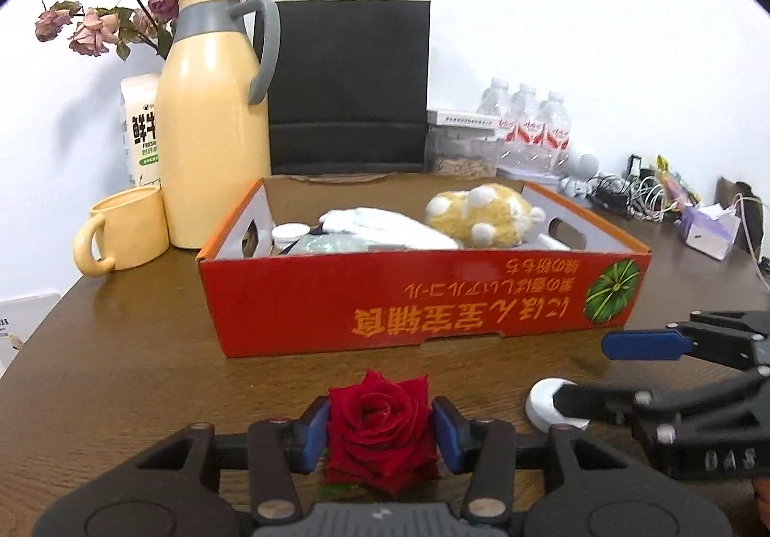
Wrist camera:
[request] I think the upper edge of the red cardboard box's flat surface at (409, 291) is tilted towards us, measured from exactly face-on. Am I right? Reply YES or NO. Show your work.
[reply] Normal (right, down, forward): x=0.16, y=0.49, z=-0.86
Result: YES
